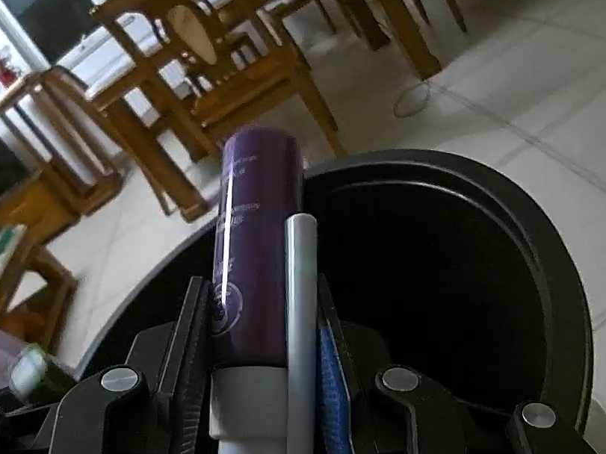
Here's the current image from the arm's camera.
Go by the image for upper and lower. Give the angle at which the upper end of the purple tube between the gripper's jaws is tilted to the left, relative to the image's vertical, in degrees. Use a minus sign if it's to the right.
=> -6
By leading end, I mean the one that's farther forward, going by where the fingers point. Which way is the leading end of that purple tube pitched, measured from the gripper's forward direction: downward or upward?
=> Up.
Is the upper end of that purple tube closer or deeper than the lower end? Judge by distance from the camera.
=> Deeper.
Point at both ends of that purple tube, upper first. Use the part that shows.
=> (266, 127) and (242, 369)
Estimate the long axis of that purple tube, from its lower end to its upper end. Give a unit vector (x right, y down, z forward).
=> x=0.03, y=-0.86, z=0.52
